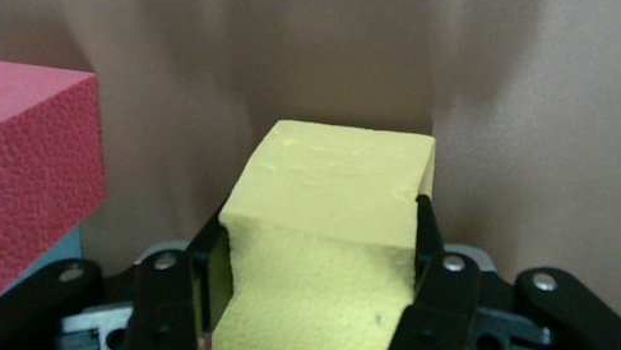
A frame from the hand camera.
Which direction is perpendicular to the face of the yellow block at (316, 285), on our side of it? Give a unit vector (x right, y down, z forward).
[-0.30, 0.47, -0.83]
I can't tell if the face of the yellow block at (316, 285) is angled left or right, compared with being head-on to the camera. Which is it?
Left.
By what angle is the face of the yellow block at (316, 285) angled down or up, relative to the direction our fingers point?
9° down.
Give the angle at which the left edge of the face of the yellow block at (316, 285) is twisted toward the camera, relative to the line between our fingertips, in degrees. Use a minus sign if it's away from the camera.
-13
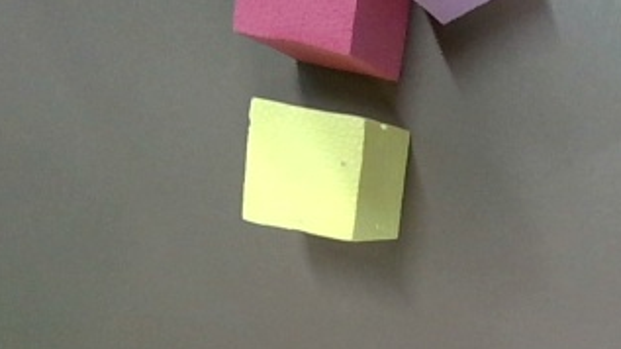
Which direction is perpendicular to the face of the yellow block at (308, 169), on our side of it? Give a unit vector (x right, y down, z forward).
[-0.43, -0.04, -0.90]
